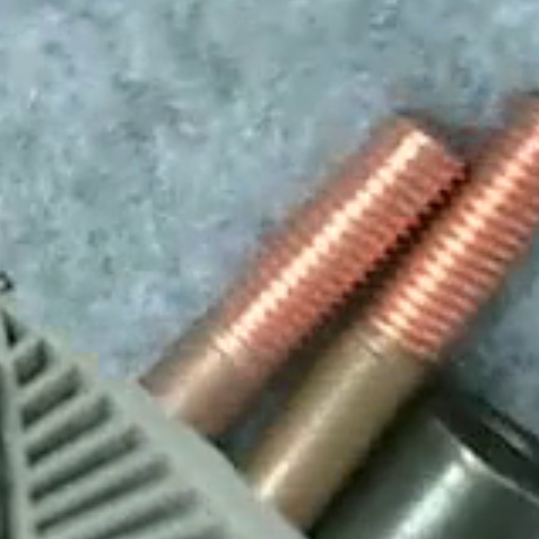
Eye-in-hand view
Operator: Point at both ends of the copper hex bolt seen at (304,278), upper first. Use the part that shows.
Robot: (438,135) and (176,416)
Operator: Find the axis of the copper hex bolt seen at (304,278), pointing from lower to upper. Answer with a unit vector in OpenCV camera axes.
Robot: [0.64, -0.73, -0.24]
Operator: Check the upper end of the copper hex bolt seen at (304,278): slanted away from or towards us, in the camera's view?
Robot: towards us
